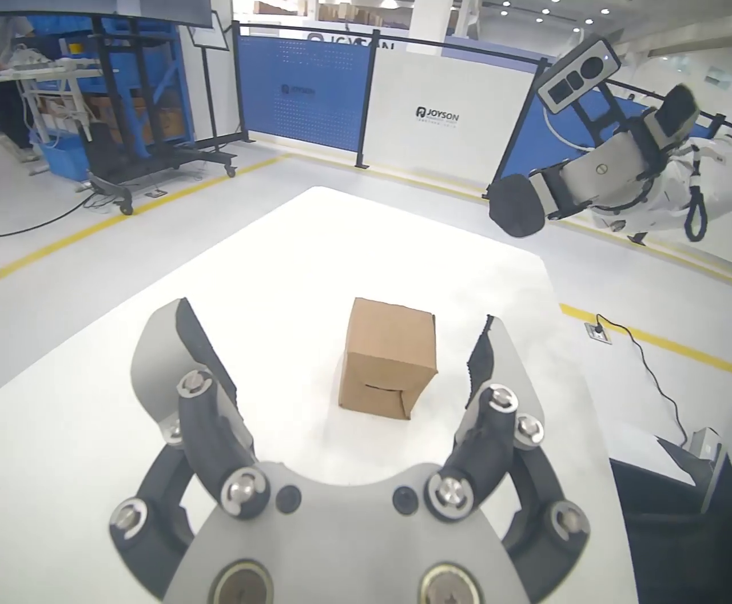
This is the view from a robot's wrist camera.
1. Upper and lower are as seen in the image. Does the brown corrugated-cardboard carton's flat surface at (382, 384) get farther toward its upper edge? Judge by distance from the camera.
No.
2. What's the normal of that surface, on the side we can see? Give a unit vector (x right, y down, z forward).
(-0.09, 0.60, -0.80)
